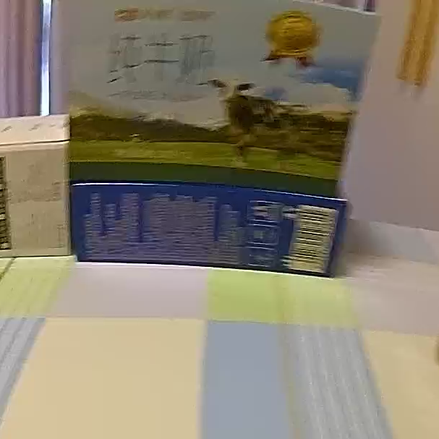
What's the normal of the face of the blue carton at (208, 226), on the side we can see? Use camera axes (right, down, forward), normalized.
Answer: [0.01, 0.36, -0.93]
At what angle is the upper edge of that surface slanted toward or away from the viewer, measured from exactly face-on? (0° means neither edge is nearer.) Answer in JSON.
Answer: {"direction": "toward", "degrees": 22}
